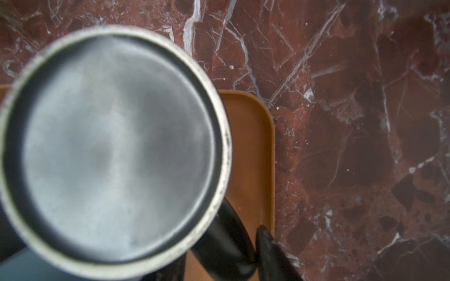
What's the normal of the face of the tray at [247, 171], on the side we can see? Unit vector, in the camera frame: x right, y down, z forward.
[0.02, -0.02, -1.00]
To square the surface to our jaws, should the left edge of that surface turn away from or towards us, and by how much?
Turn it 1° towards us.
